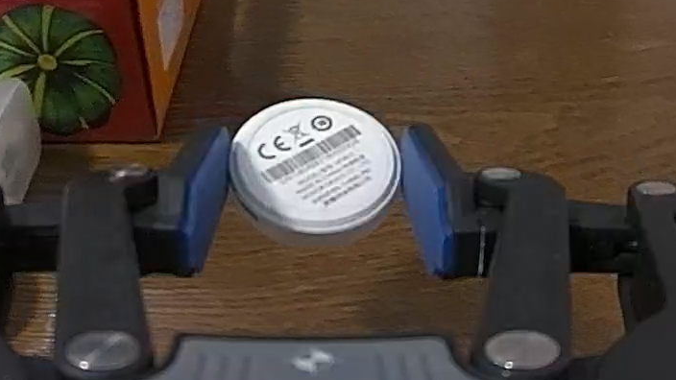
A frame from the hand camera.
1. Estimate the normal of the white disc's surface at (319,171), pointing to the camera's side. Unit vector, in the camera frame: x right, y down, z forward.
(0.05, -0.65, -0.76)
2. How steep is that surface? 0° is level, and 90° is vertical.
9°
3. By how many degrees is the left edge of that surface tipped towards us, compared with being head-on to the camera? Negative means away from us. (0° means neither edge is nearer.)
2
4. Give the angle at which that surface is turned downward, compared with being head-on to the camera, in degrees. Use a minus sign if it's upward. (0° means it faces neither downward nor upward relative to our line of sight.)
-42
